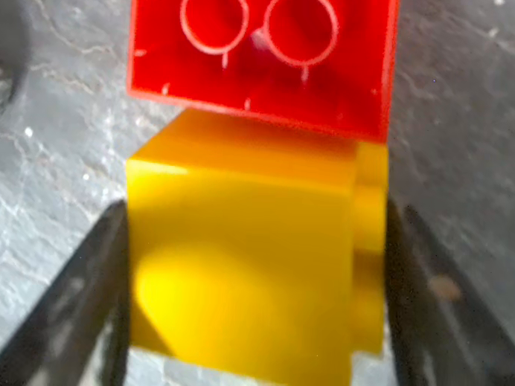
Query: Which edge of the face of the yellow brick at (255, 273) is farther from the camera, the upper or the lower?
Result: the lower edge
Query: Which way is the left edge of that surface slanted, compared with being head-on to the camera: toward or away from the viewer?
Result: away from the viewer
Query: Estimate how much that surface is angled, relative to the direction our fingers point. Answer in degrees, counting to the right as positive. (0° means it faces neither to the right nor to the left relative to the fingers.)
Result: -13
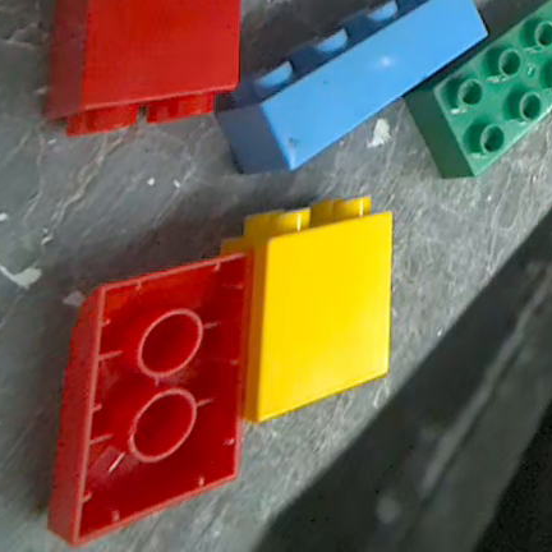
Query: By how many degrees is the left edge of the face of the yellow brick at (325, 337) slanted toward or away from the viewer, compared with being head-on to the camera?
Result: toward the viewer by 28°
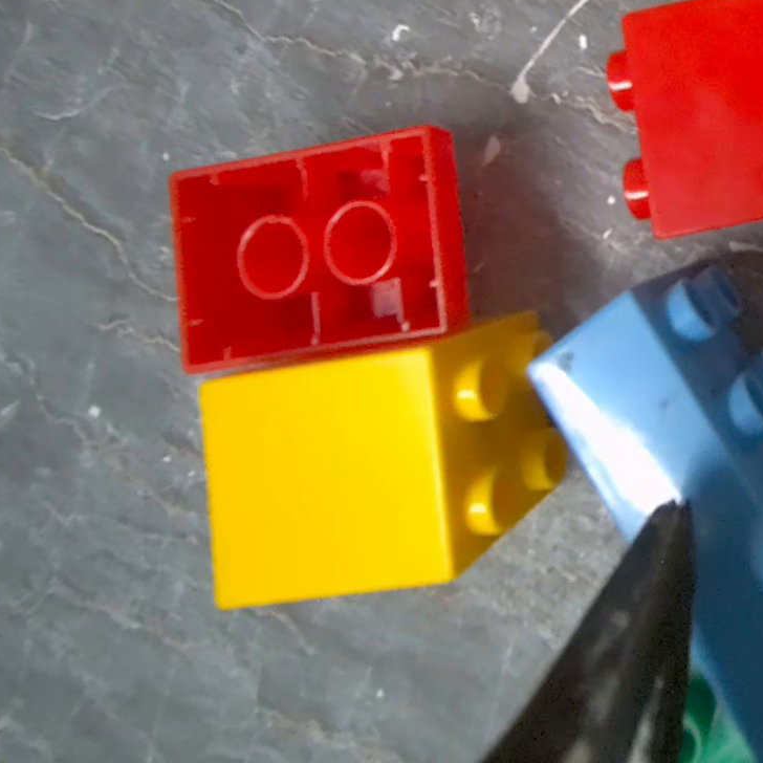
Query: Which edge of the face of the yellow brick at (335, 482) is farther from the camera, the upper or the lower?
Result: the lower edge
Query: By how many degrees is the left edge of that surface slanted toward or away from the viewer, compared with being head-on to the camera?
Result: away from the viewer by 40°
